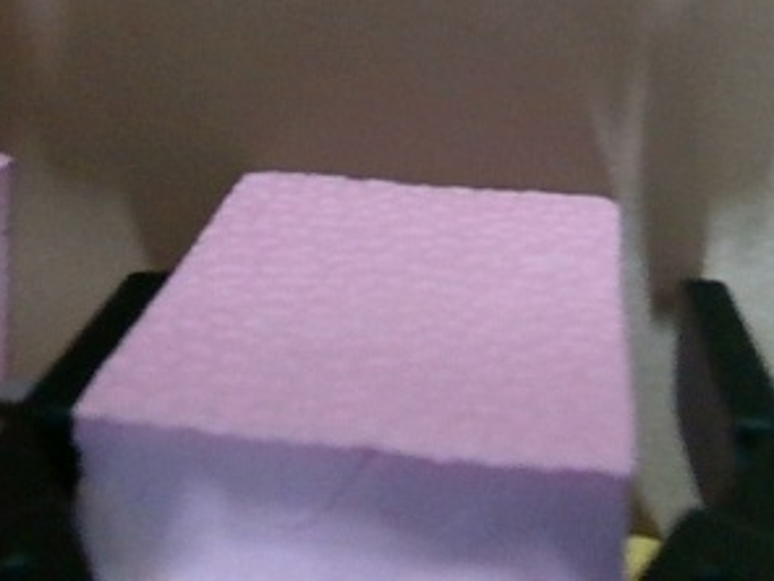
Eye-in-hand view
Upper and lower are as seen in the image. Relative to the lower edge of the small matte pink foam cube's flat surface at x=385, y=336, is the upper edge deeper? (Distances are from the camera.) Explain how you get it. Normal (right, down, forward): (-0.02, -0.83, -0.56)
Result: yes
